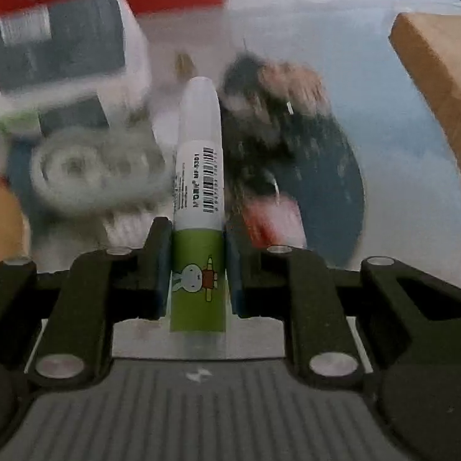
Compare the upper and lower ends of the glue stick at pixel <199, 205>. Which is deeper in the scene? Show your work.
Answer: Ends: upper <202, 77>; lower <197, 331>
Axis, lower to upper (right, down, forward): [-0.02, -0.88, 0.47]
Result: The upper end.
